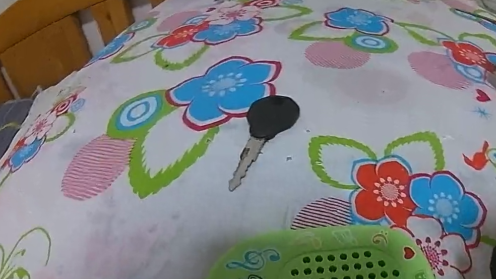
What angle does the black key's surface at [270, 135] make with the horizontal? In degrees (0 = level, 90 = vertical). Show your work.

Normal (right, down, forward): [-0.17, -0.71, -0.69]
Up: [-0.16, -0.75, -0.65]
Result: 3°

